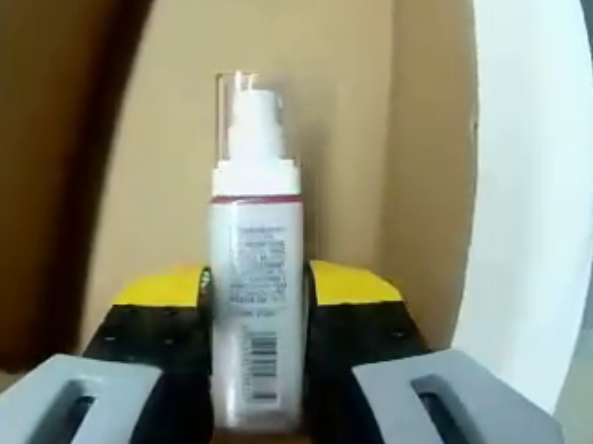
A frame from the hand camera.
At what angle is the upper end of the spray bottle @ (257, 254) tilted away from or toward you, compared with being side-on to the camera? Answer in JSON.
{"direction": "away", "degrees": 4}
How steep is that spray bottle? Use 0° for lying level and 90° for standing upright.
9 degrees
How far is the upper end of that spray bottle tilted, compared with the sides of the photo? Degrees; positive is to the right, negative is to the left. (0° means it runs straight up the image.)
-2
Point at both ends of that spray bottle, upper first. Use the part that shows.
(251, 72) and (262, 431)
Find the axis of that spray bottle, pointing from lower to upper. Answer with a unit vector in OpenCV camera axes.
[-0.06, -0.99, 0.13]
